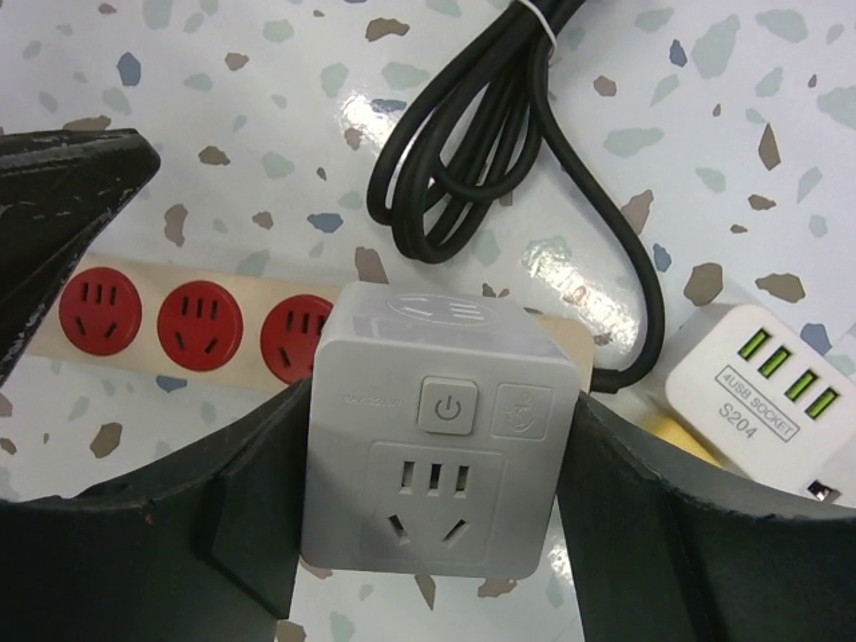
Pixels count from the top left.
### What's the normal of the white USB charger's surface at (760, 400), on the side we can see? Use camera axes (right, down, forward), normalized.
[-0.13, 0.00, -0.99]

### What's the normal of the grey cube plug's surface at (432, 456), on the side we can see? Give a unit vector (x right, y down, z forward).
[0.04, 0.11, -0.99]

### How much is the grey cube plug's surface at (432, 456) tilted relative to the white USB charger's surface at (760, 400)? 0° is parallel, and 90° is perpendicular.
12°

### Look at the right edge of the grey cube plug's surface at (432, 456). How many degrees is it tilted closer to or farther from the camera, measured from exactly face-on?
3° farther

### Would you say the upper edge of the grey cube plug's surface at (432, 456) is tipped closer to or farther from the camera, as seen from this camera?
Closer

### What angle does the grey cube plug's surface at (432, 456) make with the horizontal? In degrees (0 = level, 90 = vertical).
12°

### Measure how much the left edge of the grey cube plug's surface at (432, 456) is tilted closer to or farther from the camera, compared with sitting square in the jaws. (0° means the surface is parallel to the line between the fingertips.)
4° closer

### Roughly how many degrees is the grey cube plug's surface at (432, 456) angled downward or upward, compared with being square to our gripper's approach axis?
43° up

